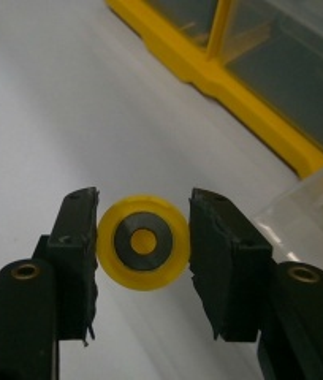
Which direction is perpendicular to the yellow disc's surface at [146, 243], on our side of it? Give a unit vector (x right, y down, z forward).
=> x=0.13, y=-0.02, z=-0.99
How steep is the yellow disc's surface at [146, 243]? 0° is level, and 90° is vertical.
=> 27°.
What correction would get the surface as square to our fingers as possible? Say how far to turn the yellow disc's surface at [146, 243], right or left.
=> Turn it 2° right.
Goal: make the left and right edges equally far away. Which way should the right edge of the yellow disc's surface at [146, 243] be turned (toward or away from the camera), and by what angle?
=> Turn it 5° toward the camera.
